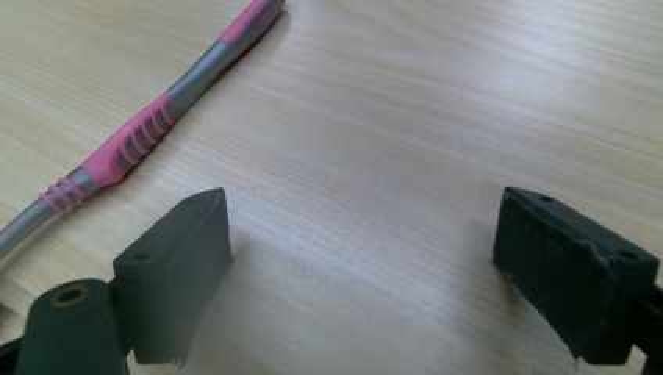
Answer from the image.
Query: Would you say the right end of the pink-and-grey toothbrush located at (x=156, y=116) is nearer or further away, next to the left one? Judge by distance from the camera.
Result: further away
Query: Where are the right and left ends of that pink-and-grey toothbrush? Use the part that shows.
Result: (x=283, y=0) and (x=0, y=258)
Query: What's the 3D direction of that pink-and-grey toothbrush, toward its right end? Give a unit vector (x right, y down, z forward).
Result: x=0.54, y=-0.75, z=0.38
